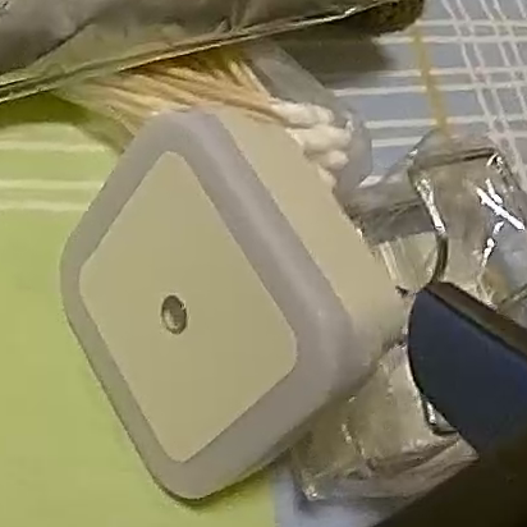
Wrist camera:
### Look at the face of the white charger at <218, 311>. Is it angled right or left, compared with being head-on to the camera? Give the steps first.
Normal (right, down, forward): (-0.59, 0.21, -0.78)
Result: left

